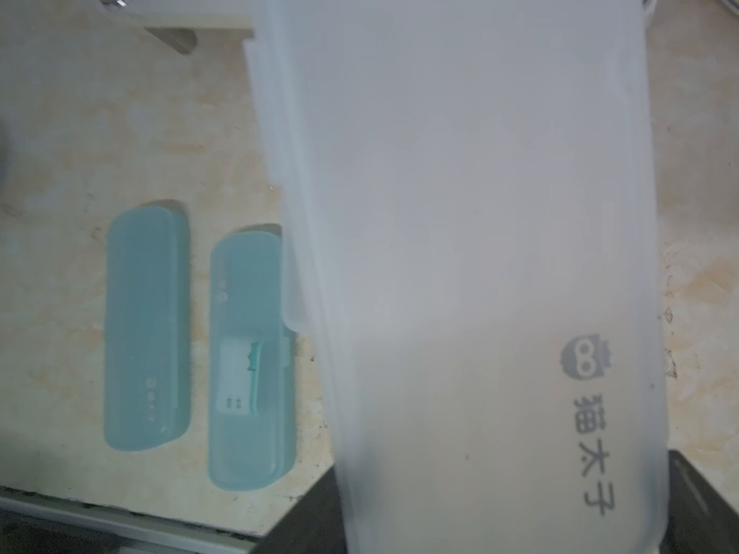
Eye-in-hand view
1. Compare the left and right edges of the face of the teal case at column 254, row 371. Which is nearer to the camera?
the right edge
